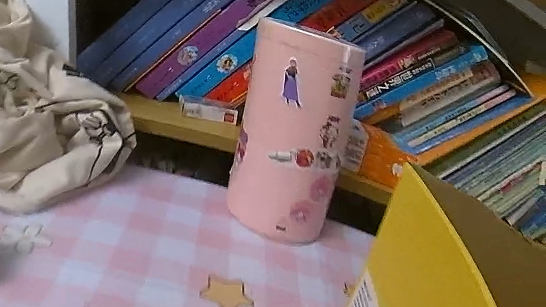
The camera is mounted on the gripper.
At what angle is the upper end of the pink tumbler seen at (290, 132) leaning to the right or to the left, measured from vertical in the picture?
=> 11 degrees right
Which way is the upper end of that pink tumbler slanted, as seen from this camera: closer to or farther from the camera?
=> Closer
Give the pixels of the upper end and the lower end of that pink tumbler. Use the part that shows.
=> (307, 29) and (265, 236)
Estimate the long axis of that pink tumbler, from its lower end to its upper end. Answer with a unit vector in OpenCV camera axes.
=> [0.24, -0.92, -0.31]
